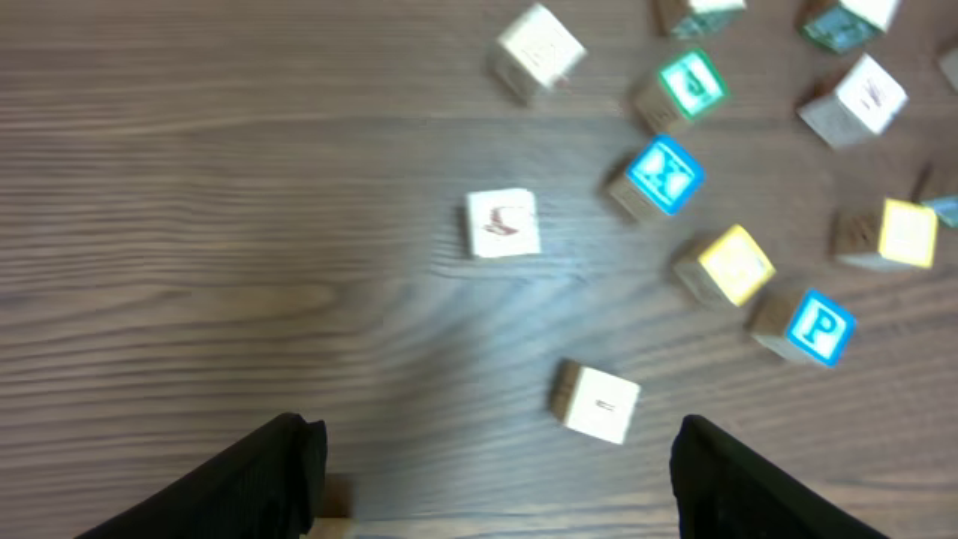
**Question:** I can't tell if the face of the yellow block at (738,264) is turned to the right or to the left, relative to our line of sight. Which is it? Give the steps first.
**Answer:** Normal (right, down, forward): (0.10, -0.03, -0.99)
Result: to the right

